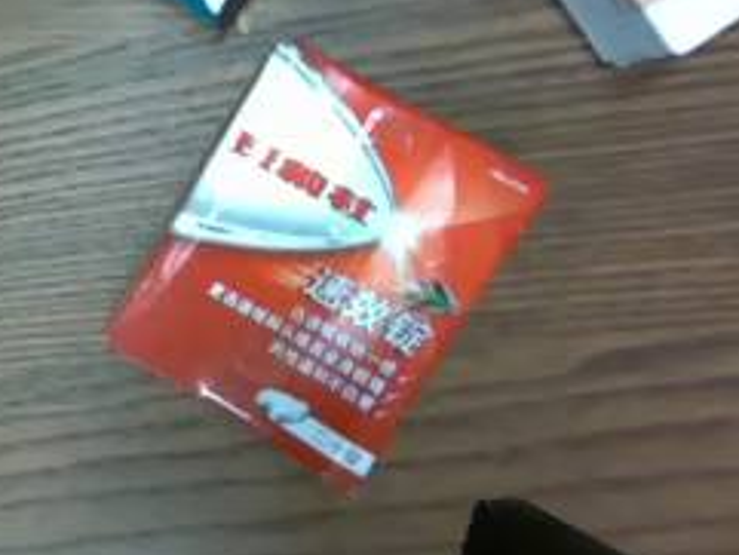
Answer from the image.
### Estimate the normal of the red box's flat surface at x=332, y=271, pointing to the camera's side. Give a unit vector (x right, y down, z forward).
(0.12, 0.10, -0.99)

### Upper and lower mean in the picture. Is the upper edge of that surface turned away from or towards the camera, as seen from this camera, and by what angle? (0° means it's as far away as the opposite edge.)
5° towards

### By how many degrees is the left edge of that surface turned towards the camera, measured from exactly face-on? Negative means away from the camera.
5

